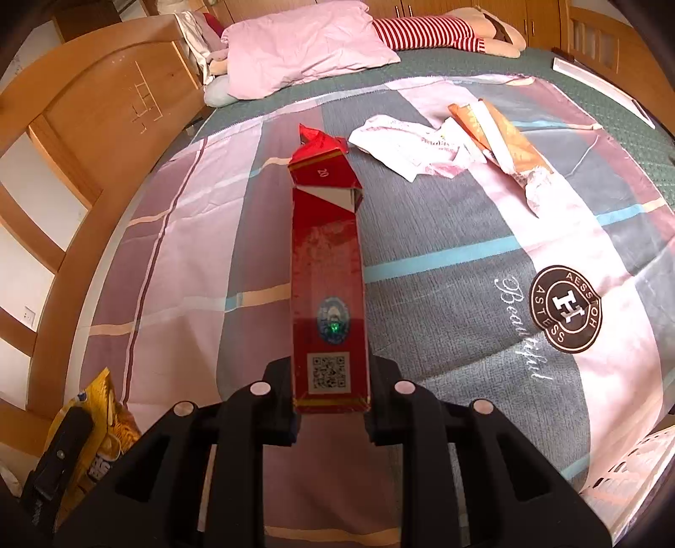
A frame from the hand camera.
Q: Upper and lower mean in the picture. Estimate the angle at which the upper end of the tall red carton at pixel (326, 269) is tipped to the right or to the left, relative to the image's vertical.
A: 2° left
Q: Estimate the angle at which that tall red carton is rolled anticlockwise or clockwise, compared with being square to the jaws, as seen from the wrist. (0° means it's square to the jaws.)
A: 3° anticlockwise
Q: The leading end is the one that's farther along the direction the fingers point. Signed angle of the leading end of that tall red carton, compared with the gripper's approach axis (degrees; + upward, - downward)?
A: 59
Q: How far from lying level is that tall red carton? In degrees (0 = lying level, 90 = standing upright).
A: 16°
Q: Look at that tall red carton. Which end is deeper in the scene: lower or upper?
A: upper
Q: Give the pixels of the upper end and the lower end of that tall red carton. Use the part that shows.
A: (321, 125) and (333, 413)
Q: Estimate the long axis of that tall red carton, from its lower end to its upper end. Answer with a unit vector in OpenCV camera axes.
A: x=-0.05, y=-0.96, z=0.27
